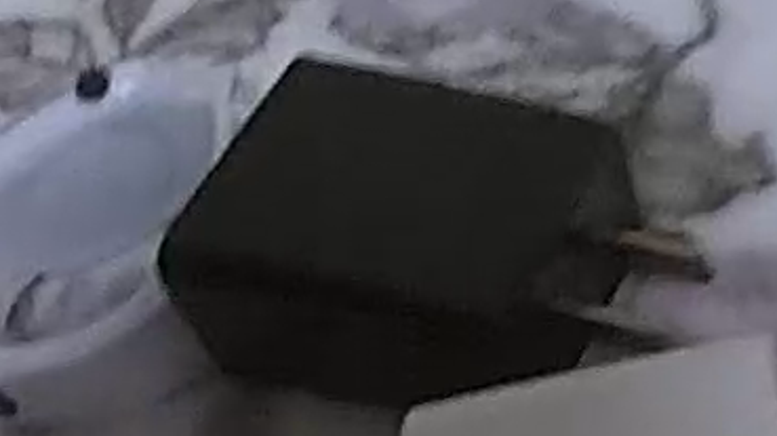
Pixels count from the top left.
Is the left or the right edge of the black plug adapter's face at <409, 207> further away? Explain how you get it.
Normal (right, down, forward): (-0.23, -0.63, -0.75)
Result: Left
